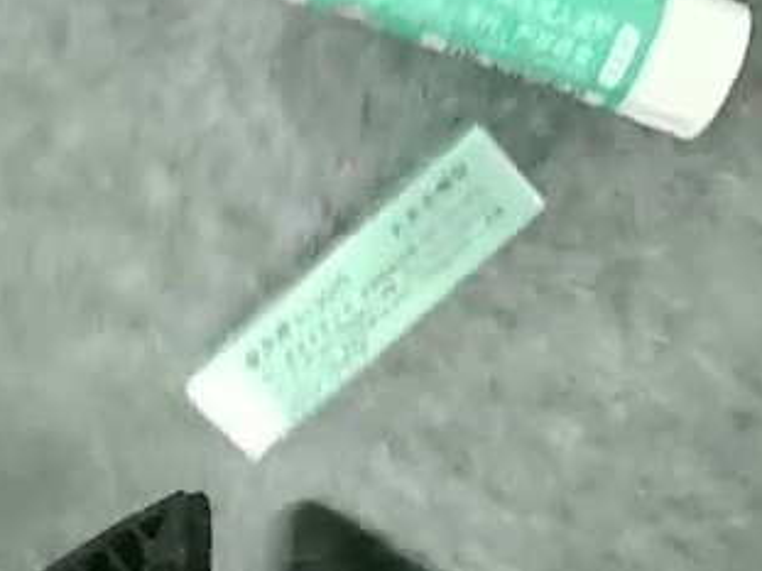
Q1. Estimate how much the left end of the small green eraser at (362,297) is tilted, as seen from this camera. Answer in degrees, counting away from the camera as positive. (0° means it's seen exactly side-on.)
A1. -3

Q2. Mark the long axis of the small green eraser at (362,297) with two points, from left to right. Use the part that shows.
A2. (215,428) and (513,161)

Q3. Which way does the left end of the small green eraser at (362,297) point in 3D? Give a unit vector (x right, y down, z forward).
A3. (-0.74, 0.67, -0.08)

